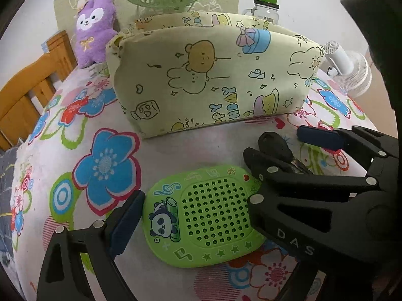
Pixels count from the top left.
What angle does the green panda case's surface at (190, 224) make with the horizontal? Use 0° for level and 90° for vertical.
1 degree
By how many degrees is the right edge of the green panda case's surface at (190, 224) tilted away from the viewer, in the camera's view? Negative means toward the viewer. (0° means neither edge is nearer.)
-4
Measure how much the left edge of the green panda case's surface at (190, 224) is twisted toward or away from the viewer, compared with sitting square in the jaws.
0 degrees
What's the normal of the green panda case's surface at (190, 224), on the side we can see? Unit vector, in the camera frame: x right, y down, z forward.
(0.00, -0.57, -0.82)
